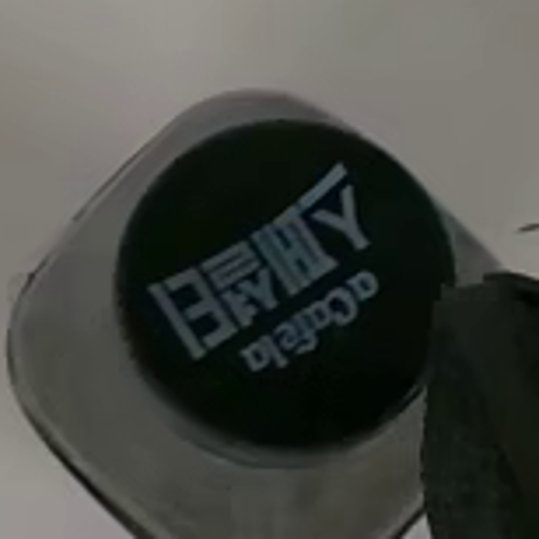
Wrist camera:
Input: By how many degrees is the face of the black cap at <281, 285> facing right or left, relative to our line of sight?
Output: right by 8 degrees
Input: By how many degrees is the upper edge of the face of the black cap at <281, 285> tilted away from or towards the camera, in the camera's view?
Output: away by 5 degrees
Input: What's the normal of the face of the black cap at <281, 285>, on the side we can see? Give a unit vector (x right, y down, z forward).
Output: [0.13, -0.10, -0.99]
